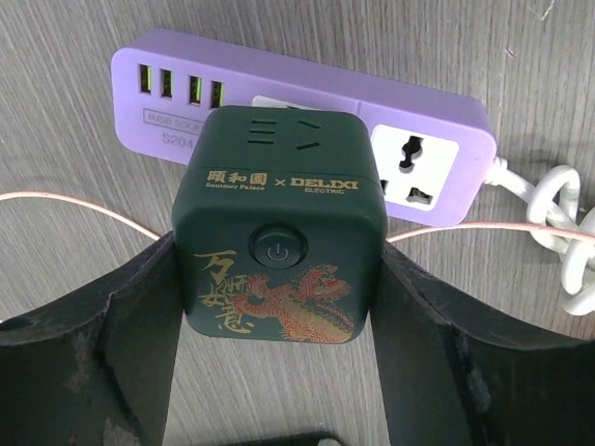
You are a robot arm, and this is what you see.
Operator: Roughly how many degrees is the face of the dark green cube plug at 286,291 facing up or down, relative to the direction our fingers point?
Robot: 18° up.
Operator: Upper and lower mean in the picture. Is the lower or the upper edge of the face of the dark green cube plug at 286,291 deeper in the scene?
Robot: Lower.
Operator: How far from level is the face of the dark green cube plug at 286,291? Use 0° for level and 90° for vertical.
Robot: 10°.
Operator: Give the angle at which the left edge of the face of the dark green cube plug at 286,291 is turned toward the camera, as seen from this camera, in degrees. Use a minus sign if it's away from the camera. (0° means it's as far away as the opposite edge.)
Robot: -3
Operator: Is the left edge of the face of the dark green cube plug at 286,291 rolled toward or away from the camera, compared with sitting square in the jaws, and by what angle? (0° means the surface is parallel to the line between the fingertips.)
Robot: 2° away.
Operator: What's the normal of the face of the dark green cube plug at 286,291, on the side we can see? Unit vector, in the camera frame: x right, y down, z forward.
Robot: (-0.02, 0.59, -0.81)
